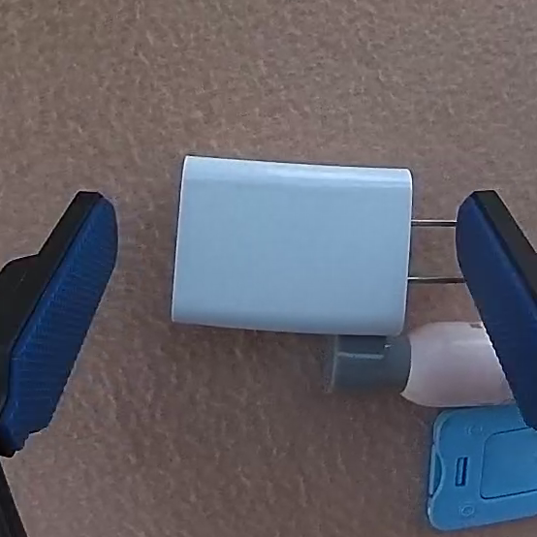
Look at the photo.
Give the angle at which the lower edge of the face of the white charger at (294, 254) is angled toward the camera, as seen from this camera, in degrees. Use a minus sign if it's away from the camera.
-2
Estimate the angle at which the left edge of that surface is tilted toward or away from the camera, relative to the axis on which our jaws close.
2 degrees toward
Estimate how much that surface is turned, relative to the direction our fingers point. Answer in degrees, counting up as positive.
34
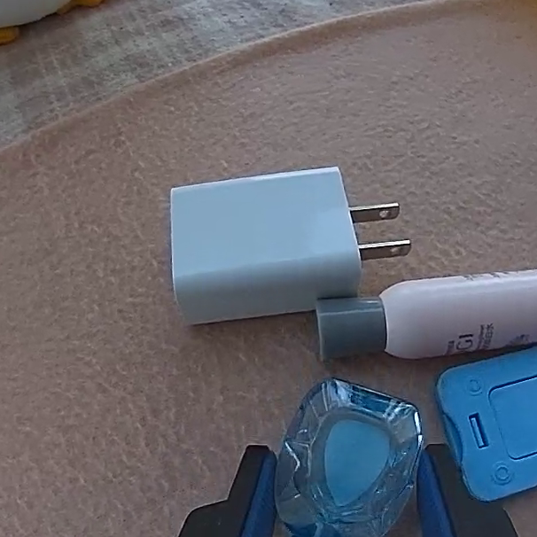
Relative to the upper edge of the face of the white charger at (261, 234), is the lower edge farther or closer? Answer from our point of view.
closer
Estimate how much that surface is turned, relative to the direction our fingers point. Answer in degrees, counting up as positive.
42
